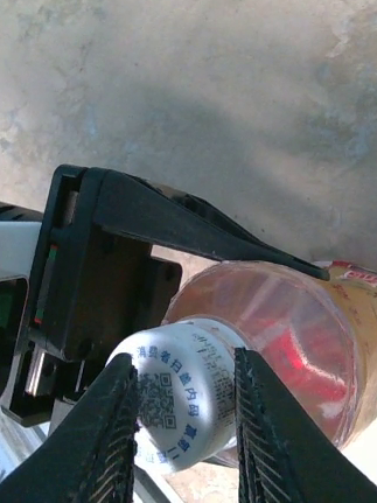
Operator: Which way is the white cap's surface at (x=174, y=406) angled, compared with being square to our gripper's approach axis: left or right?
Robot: left
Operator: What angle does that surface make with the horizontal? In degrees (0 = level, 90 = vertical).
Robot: 12 degrees
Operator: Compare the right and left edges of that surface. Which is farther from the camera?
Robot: left
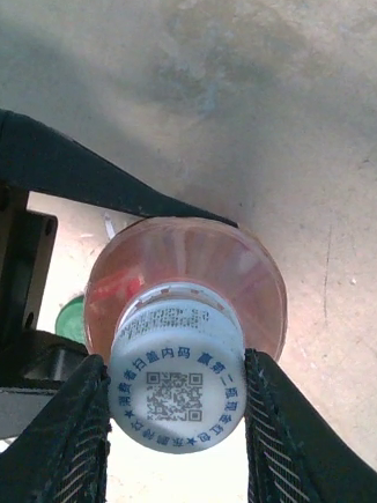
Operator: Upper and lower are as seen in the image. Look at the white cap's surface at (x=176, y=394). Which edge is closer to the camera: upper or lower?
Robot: upper
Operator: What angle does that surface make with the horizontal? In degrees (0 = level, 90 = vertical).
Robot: 8 degrees
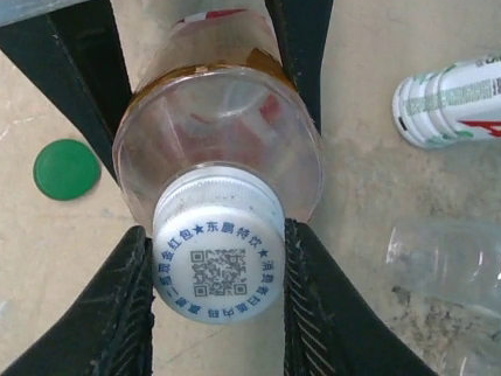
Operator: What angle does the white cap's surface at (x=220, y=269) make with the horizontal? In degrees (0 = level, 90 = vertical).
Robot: 34 degrees
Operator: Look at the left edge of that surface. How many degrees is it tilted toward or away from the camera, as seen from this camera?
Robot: toward by 2 degrees
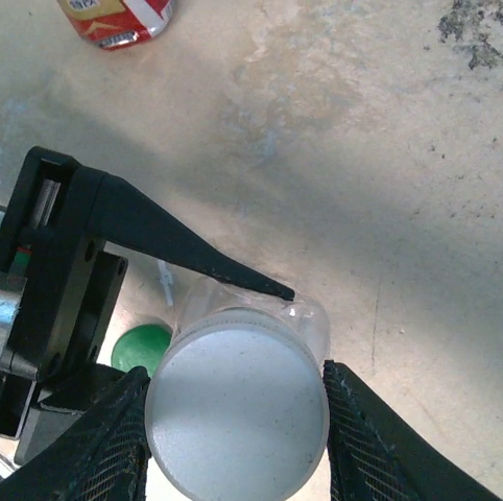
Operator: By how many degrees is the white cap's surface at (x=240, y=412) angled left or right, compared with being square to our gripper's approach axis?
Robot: 0 degrees
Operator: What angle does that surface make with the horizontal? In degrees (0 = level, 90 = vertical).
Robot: 4 degrees
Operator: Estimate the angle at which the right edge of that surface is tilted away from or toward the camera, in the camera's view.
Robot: 0 degrees
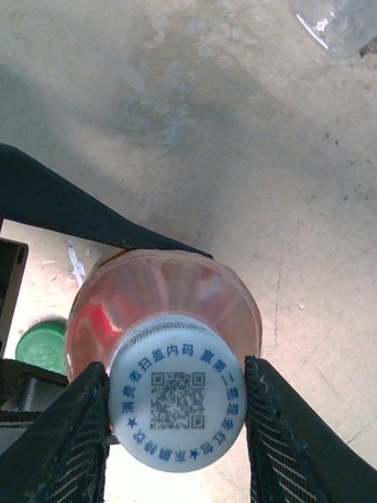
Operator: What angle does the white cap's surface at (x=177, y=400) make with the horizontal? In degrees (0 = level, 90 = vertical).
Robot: 2 degrees
